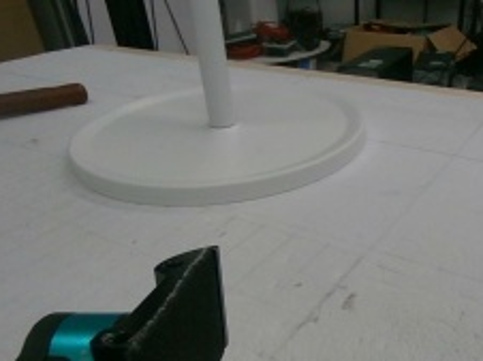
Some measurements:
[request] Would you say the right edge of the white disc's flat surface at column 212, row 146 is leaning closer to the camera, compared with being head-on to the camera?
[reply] Yes.
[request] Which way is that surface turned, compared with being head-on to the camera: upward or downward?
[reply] Upward.
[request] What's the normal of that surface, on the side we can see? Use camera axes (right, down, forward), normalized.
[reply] x=-0.12, y=-0.89, z=-0.44
